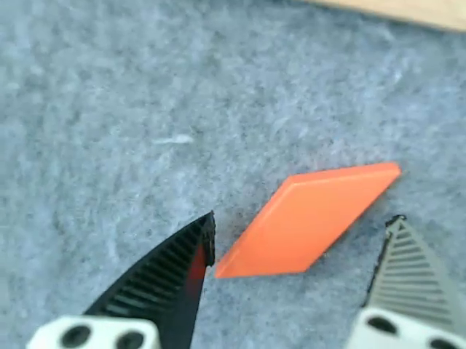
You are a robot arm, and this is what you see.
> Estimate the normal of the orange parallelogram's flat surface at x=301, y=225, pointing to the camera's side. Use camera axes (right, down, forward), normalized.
(-0.11, 0.37, -0.92)
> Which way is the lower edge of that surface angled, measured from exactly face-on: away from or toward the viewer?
away
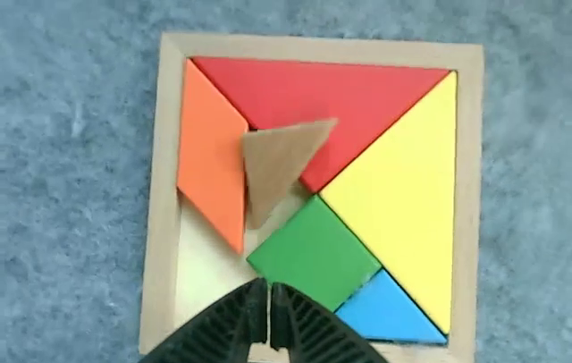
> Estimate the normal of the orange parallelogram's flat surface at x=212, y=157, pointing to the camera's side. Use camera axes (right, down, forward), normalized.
(-0.10, -0.13, -0.99)
